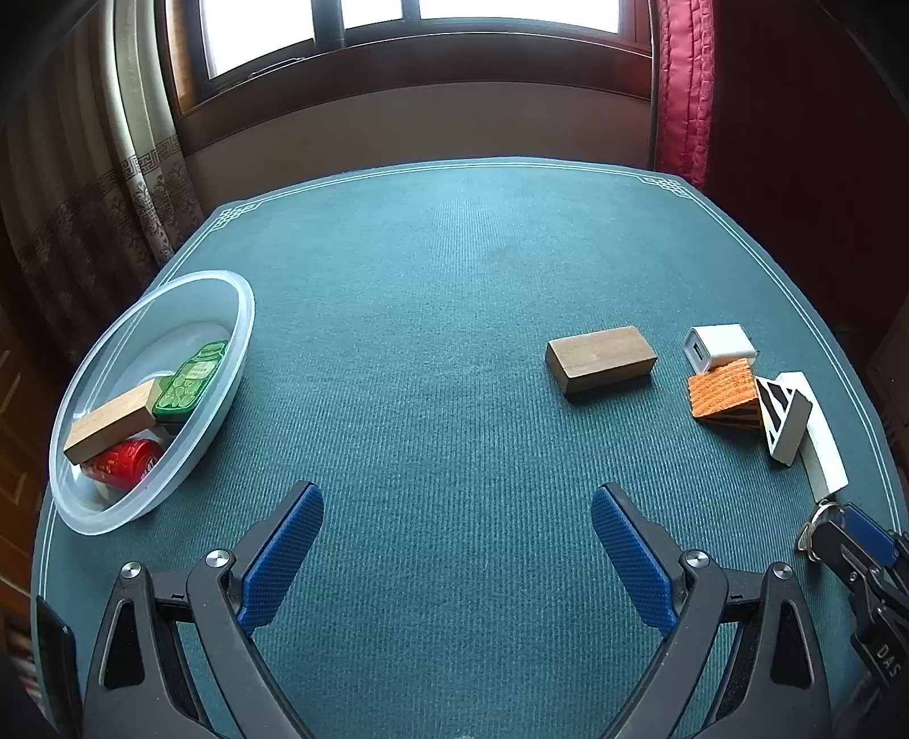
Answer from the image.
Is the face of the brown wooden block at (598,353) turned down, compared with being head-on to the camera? no
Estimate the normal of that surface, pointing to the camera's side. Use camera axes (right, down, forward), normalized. [-0.05, -0.64, -0.77]
